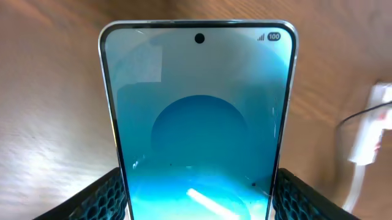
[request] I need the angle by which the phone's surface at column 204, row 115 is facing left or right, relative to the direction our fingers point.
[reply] right by 2 degrees
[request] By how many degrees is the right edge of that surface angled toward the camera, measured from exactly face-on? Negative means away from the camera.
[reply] -4
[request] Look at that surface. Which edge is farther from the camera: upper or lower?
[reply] lower
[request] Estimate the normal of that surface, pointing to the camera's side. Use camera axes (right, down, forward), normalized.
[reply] [0.03, 0.34, -0.94]
